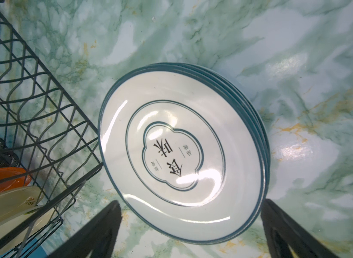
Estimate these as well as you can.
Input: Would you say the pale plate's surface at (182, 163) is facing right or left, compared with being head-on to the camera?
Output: Left.
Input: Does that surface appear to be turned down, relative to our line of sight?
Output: Yes.
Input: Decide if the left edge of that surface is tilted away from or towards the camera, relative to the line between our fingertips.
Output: Away.
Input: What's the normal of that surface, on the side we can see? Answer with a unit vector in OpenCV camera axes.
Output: [-0.45, 0.33, -0.83]
